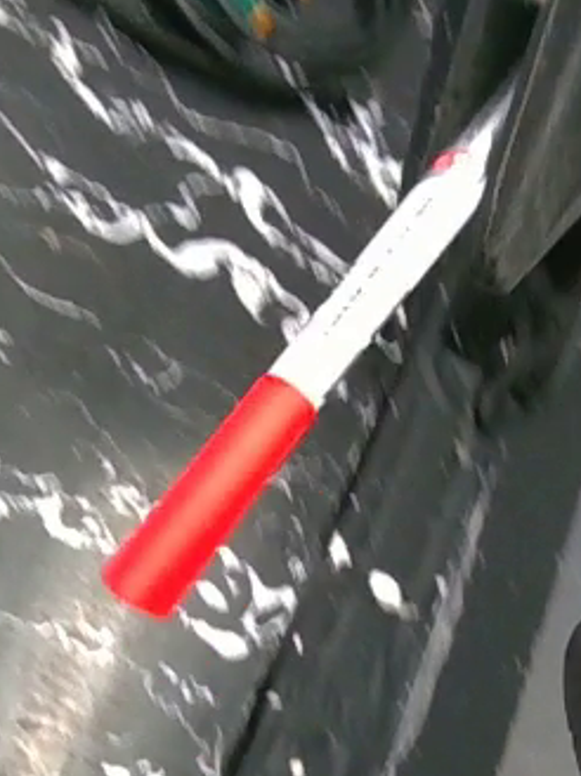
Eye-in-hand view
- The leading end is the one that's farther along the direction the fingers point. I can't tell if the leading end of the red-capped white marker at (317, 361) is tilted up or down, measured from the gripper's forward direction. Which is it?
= Up
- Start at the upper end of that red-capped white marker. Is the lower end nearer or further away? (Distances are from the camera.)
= Nearer
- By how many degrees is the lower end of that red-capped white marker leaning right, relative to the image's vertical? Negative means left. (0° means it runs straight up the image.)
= -38
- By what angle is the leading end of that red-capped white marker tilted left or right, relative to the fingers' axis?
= Right by 39°
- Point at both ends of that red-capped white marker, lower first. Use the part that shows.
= (127, 604) and (521, 100)
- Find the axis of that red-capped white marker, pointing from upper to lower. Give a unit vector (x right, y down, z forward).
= (-0.59, 0.75, -0.31)
